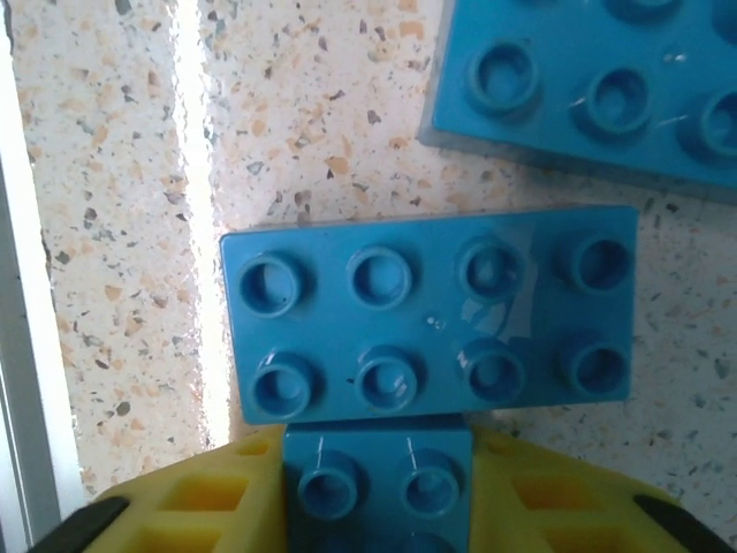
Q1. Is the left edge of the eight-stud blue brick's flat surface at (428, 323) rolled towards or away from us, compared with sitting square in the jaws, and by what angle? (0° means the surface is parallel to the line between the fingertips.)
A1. 0 deg

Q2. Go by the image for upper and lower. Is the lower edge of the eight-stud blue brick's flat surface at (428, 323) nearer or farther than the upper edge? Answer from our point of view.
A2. Farther

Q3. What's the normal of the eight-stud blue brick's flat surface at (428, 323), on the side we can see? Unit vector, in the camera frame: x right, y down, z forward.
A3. [0.00, 0.16, -0.99]

